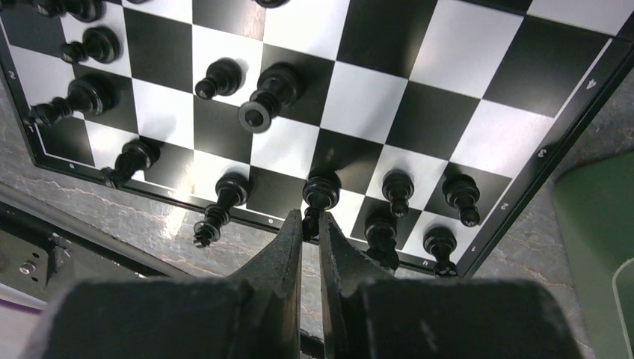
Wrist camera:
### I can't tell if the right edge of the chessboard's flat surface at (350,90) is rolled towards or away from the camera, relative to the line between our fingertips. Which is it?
Towards the camera

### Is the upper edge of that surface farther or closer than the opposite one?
Closer

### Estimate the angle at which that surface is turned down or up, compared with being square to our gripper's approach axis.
Up by 17 deg

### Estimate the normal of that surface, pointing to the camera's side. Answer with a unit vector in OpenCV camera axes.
[-0.16, 0.55, -0.82]

